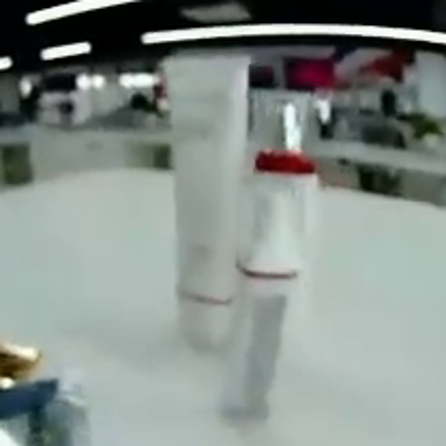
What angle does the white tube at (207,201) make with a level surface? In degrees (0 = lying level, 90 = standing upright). 89 deg
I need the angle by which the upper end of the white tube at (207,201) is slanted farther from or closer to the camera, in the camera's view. Closer to the camera by 9 deg
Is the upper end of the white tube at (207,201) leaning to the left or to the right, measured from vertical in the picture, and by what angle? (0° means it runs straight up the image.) To the right by 1 deg
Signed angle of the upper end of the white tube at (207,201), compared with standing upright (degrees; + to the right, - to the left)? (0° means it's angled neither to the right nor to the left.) 0
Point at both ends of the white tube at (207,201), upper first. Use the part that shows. (202,55) and (199,346)
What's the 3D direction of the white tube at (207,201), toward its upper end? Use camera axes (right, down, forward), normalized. (0.04, -0.98, -0.19)
